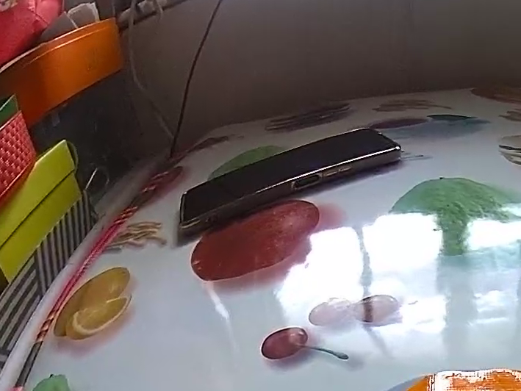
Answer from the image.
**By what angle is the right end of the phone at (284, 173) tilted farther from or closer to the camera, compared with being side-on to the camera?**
Farther by 7 degrees.

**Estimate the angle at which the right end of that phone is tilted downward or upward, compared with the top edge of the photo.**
Up by 21 degrees.

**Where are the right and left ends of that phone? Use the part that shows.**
(399, 137) and (174, 223)

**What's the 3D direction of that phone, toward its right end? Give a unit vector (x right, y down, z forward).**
(0.94, -0.35, 0.05)

